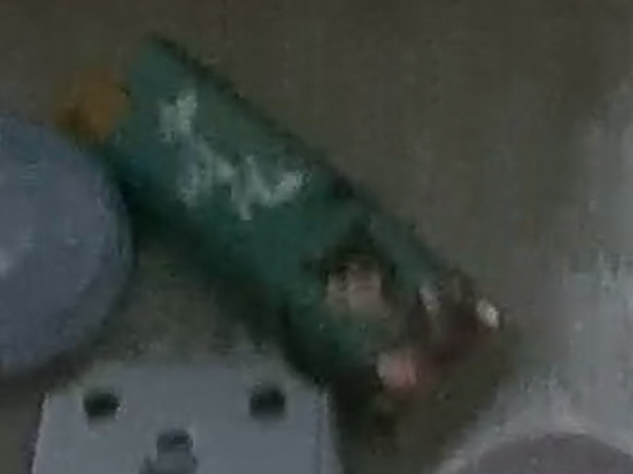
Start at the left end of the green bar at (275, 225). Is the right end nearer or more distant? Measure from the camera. Nearer.
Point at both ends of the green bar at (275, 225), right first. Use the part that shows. (444, 384) and (102, 68)
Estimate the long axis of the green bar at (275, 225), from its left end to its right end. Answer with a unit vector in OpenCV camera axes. [0.67, 0.61, -0.43]
